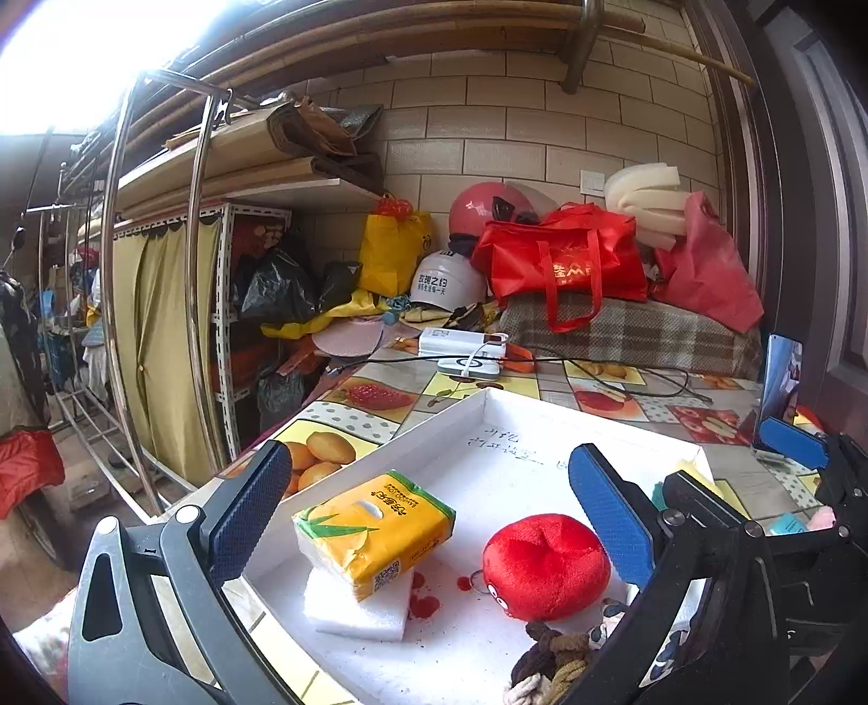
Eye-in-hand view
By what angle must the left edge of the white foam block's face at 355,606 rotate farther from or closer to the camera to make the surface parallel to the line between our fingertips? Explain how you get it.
Normal (right, down, forward): x=0.09, y=-0.94, z=-0.34
Line between the fingertips: x=1.00, y=0.01, z=0.03
Result: Turn it farther from the camera by 4 degrees.
